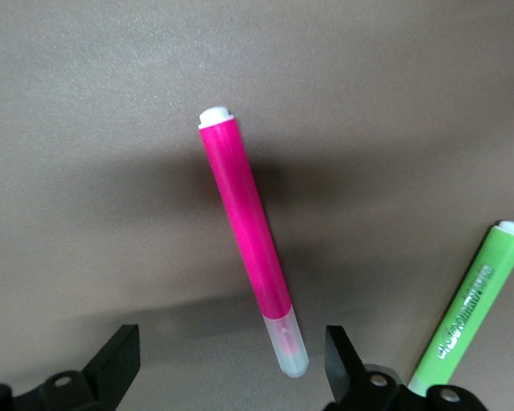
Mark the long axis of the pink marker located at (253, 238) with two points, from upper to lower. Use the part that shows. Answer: (210, 108) and (298, 376)
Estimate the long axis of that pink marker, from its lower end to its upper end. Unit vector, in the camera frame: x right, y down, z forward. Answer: (-0.29, -0.91, -0.29)
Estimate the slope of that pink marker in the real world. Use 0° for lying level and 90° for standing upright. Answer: 0°
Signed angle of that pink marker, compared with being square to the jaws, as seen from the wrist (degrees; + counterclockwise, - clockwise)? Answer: 16
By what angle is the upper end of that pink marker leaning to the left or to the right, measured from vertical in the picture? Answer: left by 18°
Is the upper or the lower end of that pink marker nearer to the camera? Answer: upper
